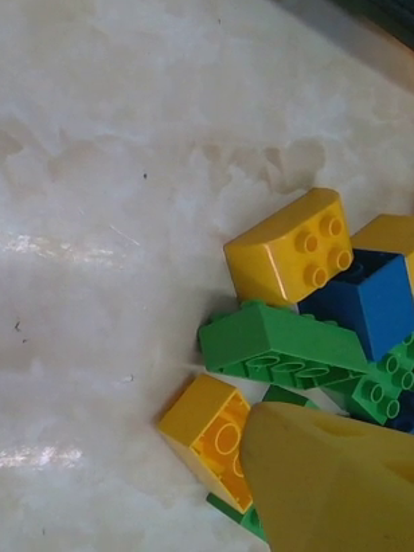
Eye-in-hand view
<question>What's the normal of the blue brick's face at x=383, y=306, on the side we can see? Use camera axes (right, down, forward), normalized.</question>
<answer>[0.69, 0.12, -0.71]</answer>
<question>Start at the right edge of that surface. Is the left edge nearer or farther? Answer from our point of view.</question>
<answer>Nearer</answer>
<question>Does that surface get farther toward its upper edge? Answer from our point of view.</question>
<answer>Nope</answer>
